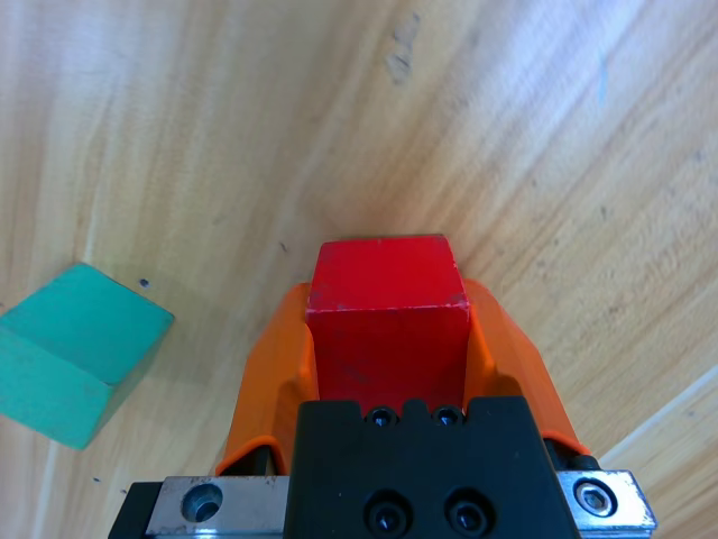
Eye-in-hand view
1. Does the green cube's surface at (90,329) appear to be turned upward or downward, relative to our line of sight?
Upward
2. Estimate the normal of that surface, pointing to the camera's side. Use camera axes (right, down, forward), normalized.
x=0.55, y=-0.69, z=-0.48
